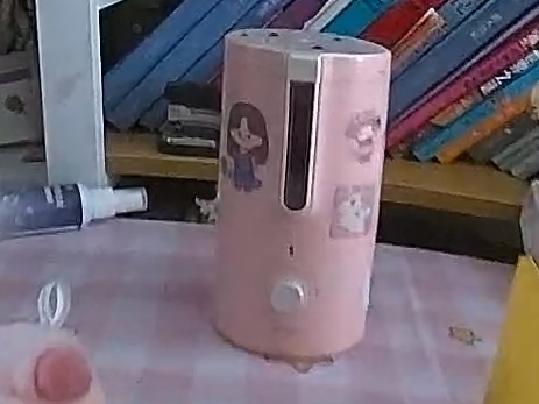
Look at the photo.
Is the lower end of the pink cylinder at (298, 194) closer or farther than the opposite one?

Farther.

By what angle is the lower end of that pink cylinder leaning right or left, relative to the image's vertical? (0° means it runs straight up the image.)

Left by 3 deg.

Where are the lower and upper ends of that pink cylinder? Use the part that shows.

(287, 359) and (303, 31)

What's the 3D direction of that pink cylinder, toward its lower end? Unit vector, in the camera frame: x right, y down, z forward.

(-0.05, 0.95, 0.31)

